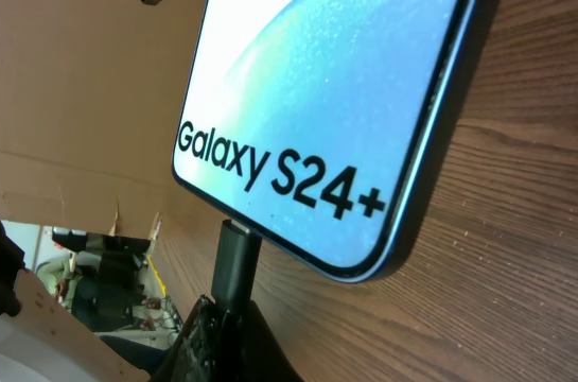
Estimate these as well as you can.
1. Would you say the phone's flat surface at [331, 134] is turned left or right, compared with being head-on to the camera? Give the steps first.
Normal (right, down, forward): x=-0.63, y=-0.12, z=-0.77
Result: Left
